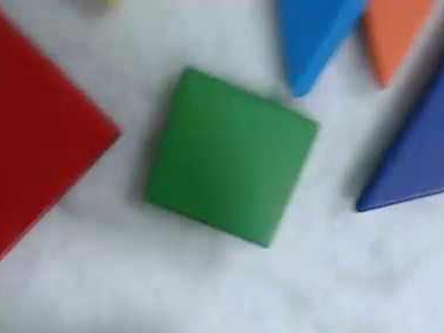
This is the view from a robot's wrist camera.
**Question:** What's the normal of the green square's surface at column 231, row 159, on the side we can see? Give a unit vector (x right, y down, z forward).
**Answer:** x=-0.03, y=0.18, z=-0.98

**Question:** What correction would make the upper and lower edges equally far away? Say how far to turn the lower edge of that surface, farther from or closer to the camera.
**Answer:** Turn it 10 deg closer to the camera.

